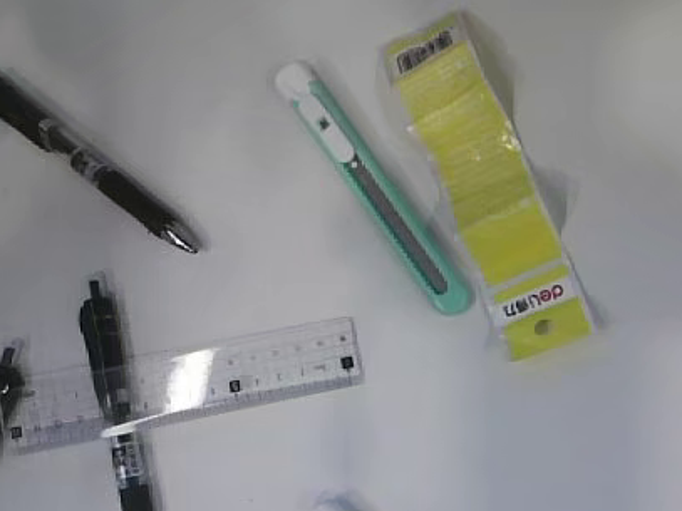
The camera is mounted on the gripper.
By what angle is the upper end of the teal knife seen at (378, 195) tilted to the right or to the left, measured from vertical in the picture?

36° left

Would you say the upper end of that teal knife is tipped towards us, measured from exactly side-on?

No

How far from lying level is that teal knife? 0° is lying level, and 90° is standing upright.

4°

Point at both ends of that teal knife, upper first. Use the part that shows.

(286, 66) and (462, 311)

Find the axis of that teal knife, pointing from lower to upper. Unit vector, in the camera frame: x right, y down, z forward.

[-0.54, -0.78, 0.30]

